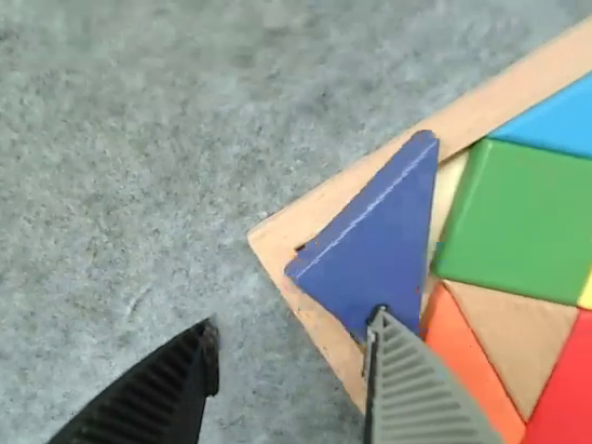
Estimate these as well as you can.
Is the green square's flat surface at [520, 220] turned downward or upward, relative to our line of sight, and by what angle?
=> 13° down
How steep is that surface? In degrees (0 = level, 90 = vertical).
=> 1°
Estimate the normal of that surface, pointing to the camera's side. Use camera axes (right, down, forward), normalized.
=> x=0.01, y=0.20, z=-0.98
